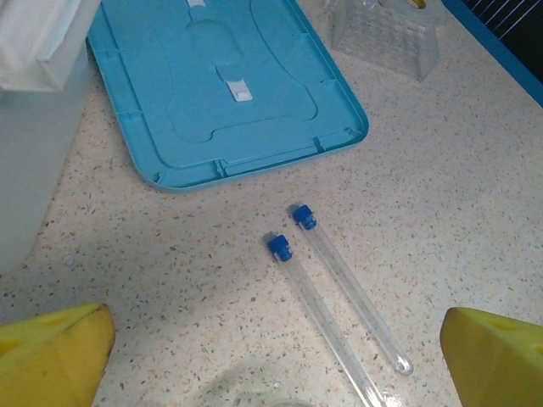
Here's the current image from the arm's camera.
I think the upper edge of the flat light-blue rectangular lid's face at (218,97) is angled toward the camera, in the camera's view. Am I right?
no
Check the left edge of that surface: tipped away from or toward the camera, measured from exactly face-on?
toward the camera
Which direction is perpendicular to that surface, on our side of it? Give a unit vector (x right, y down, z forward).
(0.27, -0.41, -0.87)
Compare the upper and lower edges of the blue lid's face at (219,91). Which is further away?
the upper edge
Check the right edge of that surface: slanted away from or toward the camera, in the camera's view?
away from the camera
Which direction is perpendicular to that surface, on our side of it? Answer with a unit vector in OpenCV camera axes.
(0.27, -0.41, -0.87)
